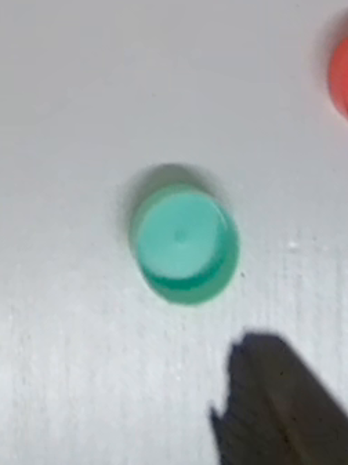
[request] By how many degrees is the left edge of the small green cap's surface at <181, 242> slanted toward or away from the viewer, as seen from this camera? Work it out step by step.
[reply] Normal (right, down, forward): (0.23, 0.33, -0.91)
Result: toward the viewer by 14°
